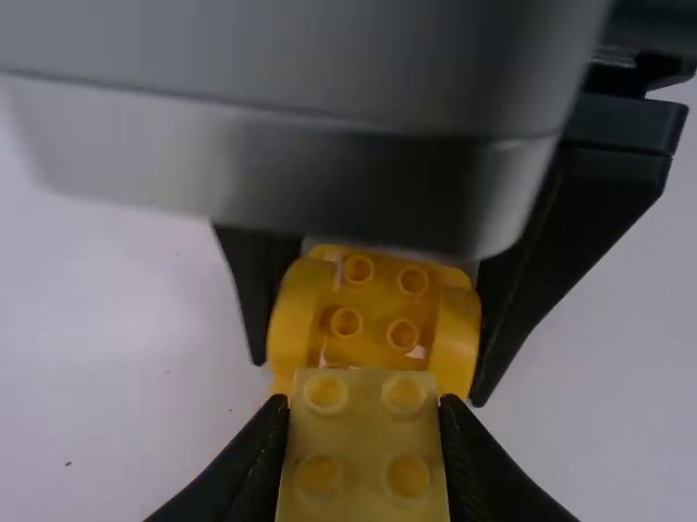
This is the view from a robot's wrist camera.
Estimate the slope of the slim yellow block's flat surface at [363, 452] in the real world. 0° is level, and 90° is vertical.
16 degrees.

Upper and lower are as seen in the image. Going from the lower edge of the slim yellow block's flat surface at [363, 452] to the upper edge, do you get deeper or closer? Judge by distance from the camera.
Deeper.

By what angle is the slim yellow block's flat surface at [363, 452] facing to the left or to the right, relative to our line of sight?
2 degrees right.

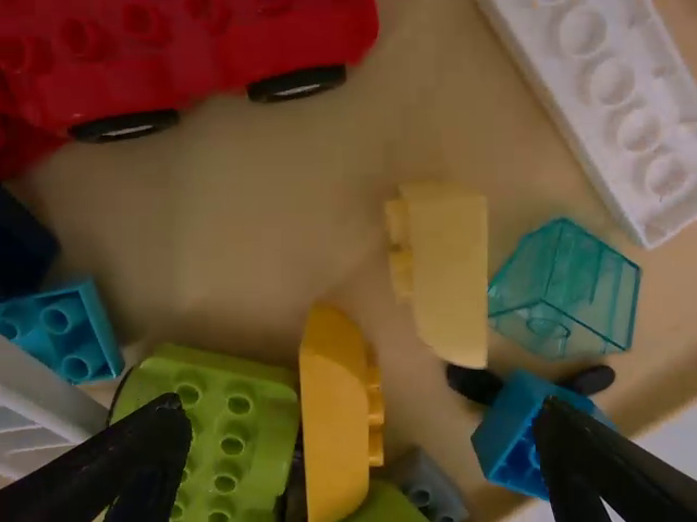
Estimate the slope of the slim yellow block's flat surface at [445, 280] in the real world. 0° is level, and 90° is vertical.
2 degrees.

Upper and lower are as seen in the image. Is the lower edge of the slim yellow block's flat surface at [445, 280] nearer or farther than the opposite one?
Farther.

